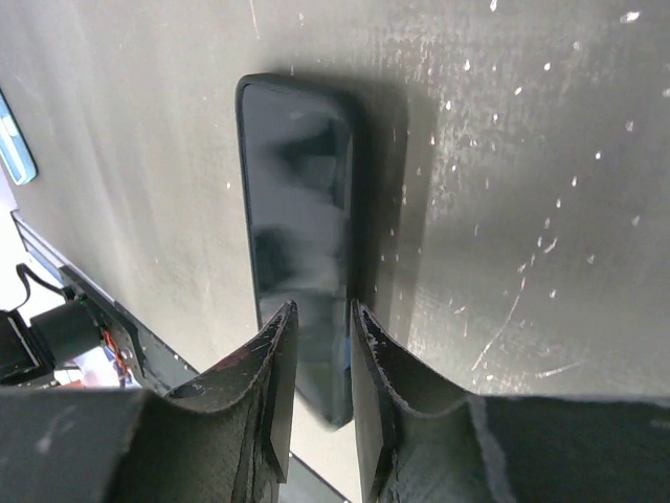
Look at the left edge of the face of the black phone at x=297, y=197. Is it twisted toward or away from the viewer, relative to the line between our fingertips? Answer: Away.
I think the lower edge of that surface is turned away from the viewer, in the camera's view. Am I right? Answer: Yep.
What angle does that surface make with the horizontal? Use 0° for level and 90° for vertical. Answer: 2°.
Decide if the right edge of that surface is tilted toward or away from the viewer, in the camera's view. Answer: Toward.
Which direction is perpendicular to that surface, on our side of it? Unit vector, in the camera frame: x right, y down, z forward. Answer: [-0.66, 0.35, -0.66]
